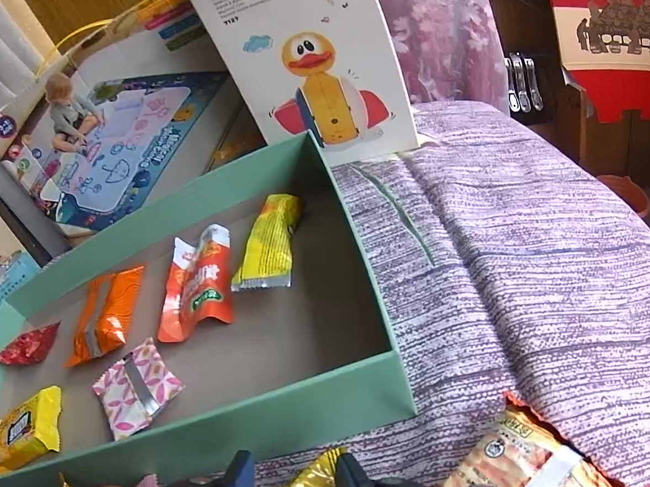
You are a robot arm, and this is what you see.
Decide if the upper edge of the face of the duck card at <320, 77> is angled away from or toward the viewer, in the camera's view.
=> Toward
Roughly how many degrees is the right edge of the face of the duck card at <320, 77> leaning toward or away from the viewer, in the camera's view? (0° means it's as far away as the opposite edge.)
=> Toward by 1 degree
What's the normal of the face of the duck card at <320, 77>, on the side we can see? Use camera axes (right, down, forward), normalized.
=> (-0.02, 0.64, -0.77)
